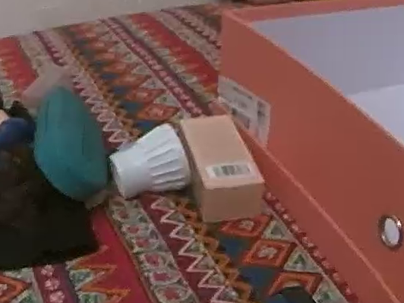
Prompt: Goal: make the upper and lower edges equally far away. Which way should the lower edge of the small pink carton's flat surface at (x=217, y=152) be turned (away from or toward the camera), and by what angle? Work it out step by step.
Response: Normal (right, down, forward): x=0.12, y=-0.82, z=-0.56
Result: Turn it 55° away from the camera

